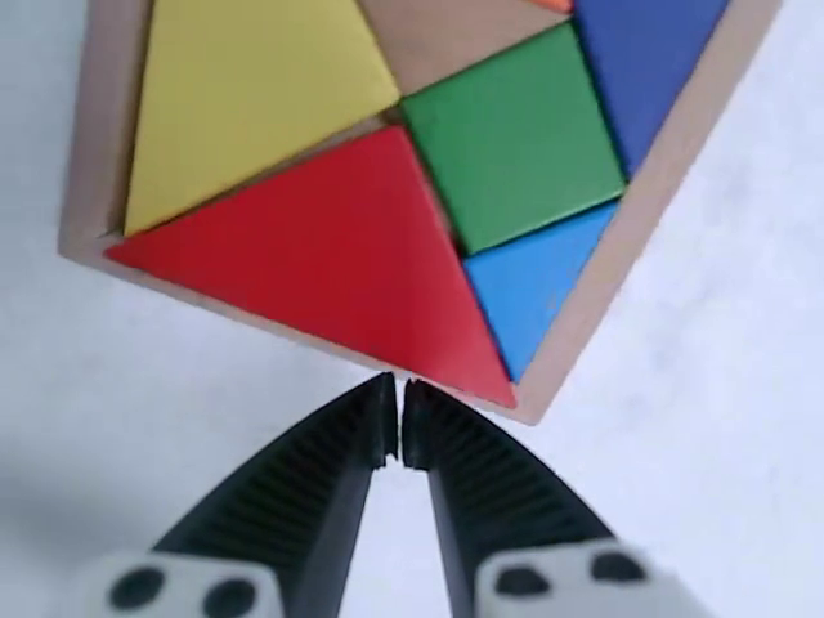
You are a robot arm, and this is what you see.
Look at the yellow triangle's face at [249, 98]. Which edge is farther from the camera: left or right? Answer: left
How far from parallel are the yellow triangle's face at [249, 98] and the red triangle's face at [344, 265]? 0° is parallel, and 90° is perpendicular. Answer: 1 degree
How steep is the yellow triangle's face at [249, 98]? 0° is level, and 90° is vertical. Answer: 2 degrees
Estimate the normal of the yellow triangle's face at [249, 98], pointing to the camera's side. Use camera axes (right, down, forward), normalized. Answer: x=-0.10, y=0.41, z=-0.91
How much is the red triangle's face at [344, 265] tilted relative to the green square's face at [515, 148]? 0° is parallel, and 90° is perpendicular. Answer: 2 degrees
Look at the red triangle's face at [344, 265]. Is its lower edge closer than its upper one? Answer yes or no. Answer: no
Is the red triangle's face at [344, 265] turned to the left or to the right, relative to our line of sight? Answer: left
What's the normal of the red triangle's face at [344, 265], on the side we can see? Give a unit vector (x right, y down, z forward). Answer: x=-0.08, y=0.41, z=-0.91
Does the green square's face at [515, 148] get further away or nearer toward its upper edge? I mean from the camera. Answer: nearer
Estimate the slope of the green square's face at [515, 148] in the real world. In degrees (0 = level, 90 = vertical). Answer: 1 degree
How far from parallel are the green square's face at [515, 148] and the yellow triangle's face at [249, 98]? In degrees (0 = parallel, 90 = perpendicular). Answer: 3 degrees
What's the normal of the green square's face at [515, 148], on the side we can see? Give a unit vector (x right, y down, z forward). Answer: x=-0.05, y=0.40, z=-0.92
